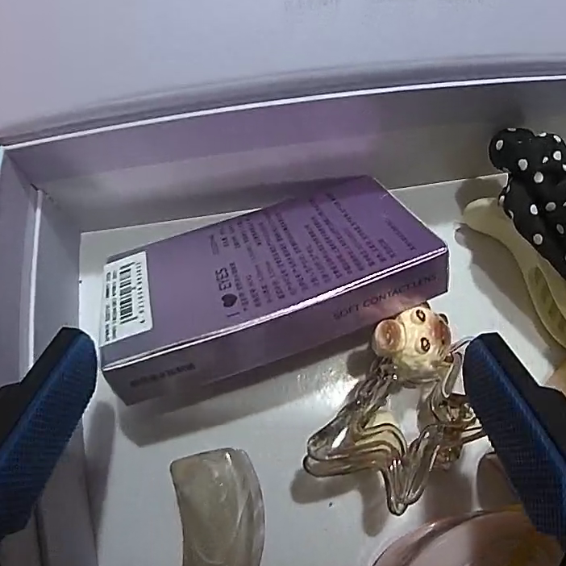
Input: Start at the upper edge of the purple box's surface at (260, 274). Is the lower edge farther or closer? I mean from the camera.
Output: Closer
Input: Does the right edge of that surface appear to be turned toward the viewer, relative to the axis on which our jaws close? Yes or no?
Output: Yes
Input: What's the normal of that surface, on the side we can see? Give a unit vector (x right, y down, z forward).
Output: [-0.20, -0.74, -0.64]
